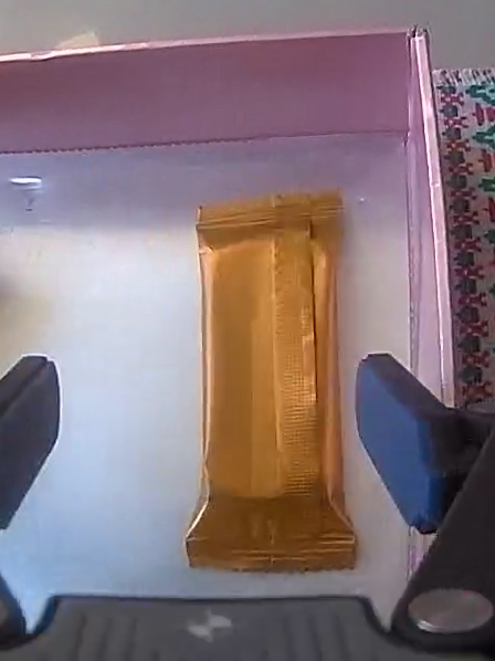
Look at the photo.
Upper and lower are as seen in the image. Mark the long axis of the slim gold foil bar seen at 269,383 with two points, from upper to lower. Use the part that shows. 263,192 and 273,573
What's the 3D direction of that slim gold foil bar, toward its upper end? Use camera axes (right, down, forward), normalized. (-0.02, -0.92, 0.39)
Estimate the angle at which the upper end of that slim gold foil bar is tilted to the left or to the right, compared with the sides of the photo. 1° left
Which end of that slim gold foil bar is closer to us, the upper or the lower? Lower
